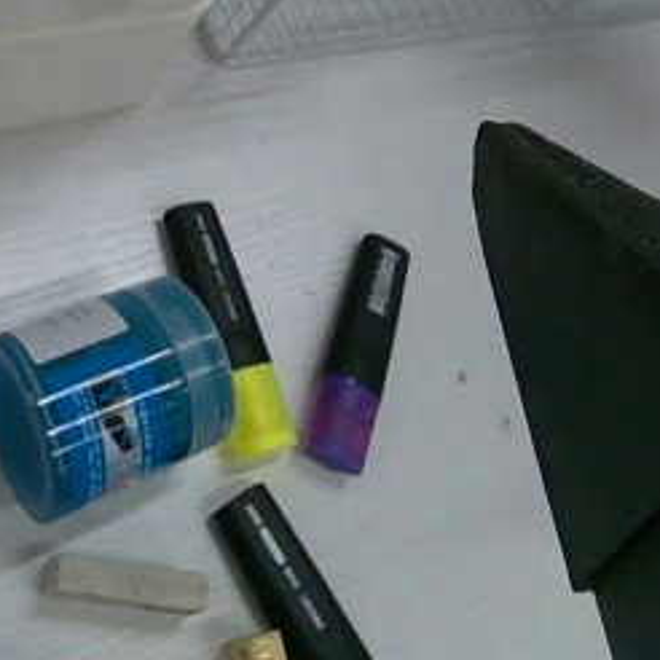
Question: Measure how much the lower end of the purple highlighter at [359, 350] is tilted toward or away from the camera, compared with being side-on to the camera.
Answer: 27 degrees toward

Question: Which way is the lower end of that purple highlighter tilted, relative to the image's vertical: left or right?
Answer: left

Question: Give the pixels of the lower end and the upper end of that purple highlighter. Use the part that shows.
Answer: [330, 468] and [387, 238]

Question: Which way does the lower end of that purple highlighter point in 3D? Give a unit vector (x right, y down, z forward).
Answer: x=-0.25, y=0.85, z=-0.46

